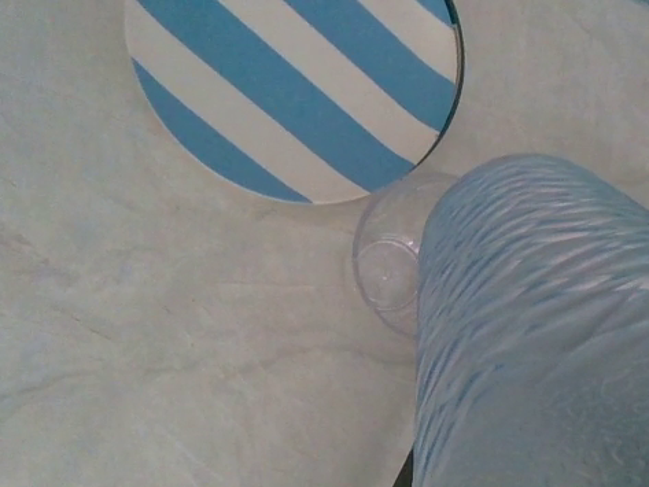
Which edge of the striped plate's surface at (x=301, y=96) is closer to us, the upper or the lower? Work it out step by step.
Normal (right, down, forward): x=0.12, y=-0.14, z=-0.98
Result: lower

